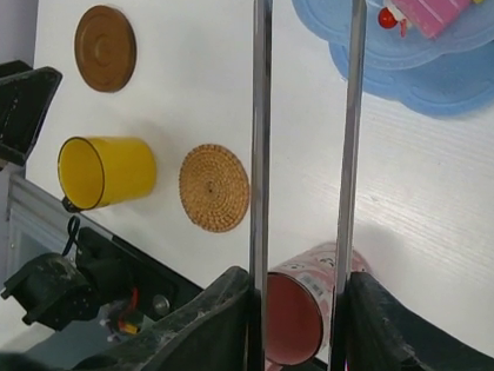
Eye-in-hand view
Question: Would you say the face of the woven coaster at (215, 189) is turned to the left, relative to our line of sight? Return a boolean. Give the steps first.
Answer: Normal (right, down, forward): (-0.58, 0.12, -0.81)
Result: True

